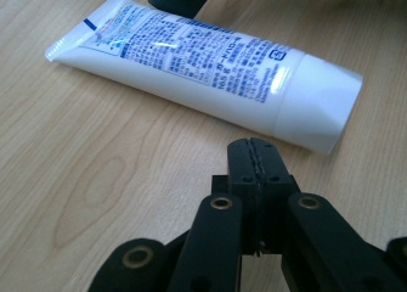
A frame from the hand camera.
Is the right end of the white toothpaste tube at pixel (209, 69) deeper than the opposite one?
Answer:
no
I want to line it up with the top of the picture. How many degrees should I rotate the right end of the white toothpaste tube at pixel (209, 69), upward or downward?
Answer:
turn it up by 18 degrees
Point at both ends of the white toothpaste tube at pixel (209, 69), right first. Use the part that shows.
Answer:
(349, 115) and (49, 17)
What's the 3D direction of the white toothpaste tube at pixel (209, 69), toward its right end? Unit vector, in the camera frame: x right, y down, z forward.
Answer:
(0.88, 0.36, -0.31)
